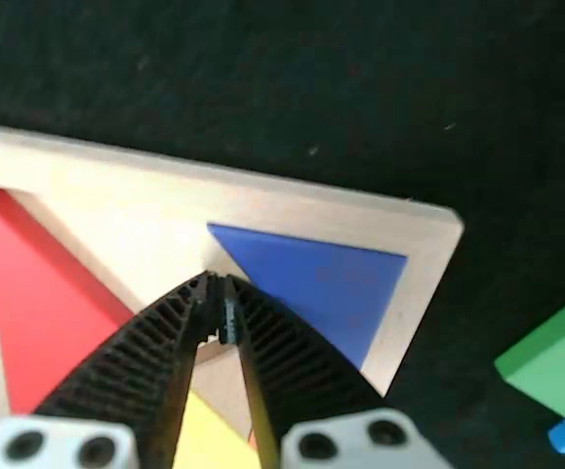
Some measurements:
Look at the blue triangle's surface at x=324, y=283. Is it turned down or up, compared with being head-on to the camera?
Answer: down
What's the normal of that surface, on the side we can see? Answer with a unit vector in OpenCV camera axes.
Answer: x=0.01, y=0.47, z=-0.88
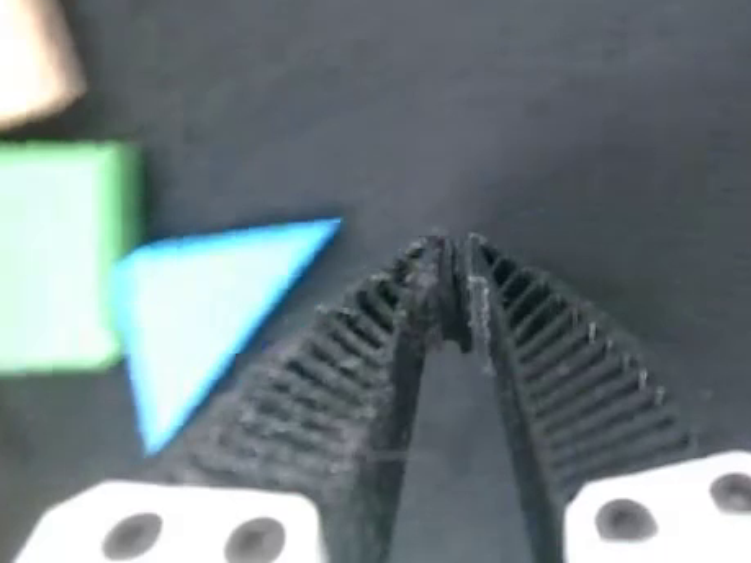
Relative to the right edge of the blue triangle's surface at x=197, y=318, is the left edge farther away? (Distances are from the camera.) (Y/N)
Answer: Y
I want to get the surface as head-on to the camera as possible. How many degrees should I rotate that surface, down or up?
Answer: turn it 19° up
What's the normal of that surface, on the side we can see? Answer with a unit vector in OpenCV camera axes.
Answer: x=-0.14, y=0.28, z=-0.95
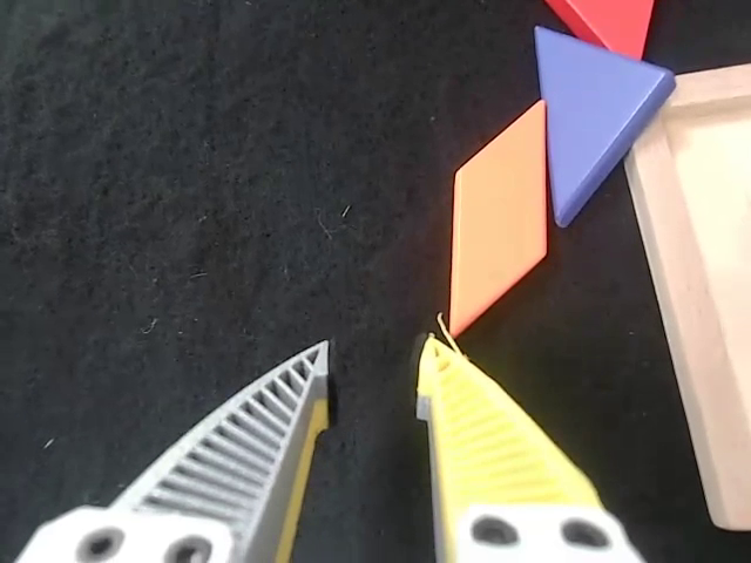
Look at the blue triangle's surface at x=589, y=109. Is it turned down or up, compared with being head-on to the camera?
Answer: up
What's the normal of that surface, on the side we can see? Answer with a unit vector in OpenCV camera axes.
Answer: x=-0.67, y=-0.22, z=-0.71
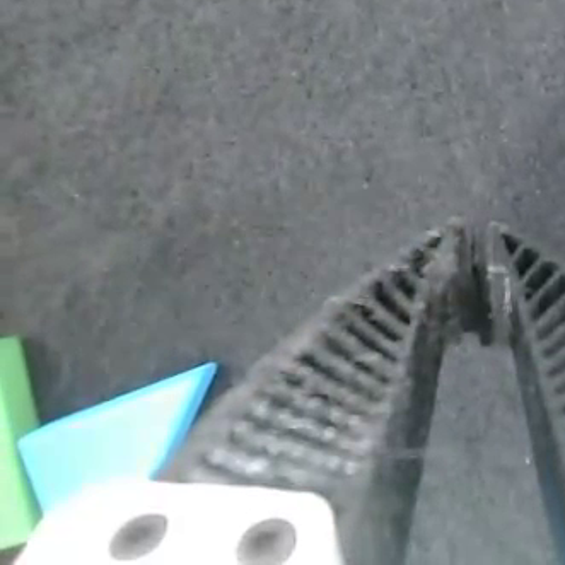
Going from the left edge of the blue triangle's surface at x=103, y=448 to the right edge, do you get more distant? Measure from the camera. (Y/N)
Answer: N
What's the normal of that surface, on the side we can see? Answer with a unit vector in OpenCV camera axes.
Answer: x=-0.31, y=0.09, z=-0.95
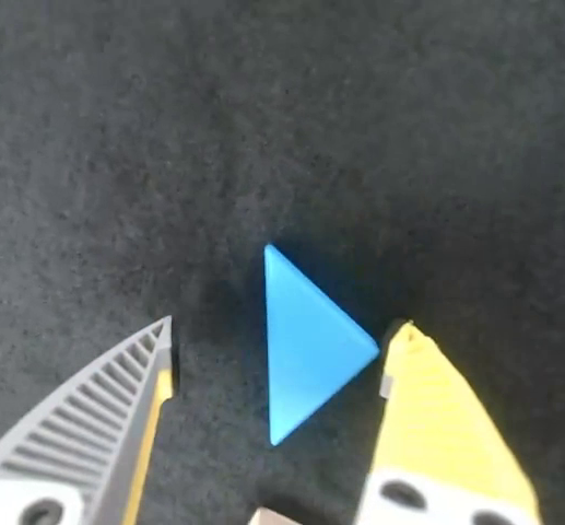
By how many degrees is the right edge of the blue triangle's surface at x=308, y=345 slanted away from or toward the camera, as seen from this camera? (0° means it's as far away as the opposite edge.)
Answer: 3° toward the camera
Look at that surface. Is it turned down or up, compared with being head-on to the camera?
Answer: down
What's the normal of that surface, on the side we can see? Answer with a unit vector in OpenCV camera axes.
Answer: x=-0.09, y=0.14, z=-0.99
